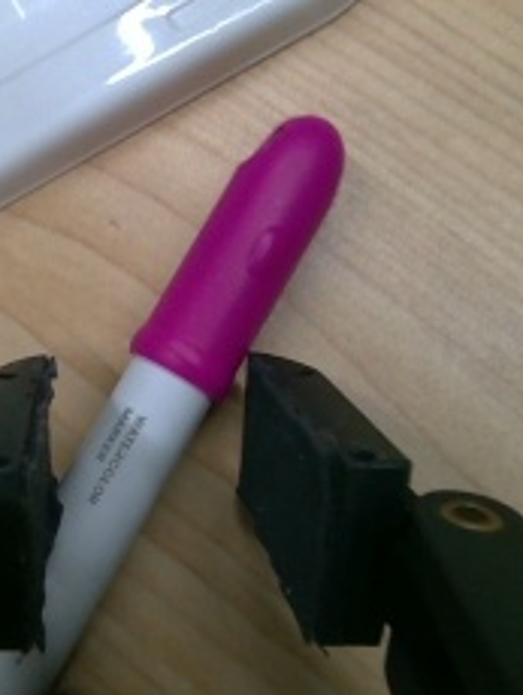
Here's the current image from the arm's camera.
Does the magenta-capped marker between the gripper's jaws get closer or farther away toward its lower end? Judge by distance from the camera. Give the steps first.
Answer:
Ends: lower (170, 375); upper (325, 119)
Axis, upper to lower (right, down, forward): [-0.50, 0.86, -0.13]
Result: closer
